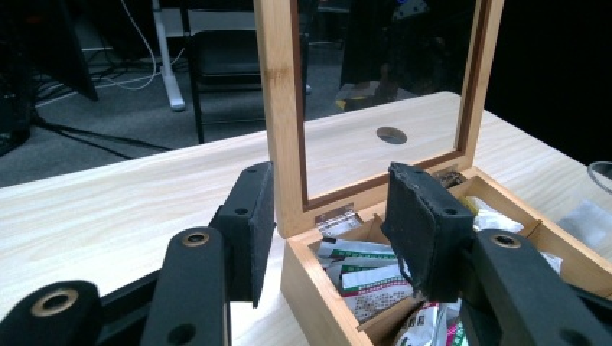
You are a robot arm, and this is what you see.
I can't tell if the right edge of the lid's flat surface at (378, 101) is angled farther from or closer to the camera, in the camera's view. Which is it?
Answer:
Farther from the camera
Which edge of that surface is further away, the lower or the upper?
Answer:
The lower edge
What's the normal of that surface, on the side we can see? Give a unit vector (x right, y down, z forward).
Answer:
(0.51, 0.34, -0.79)
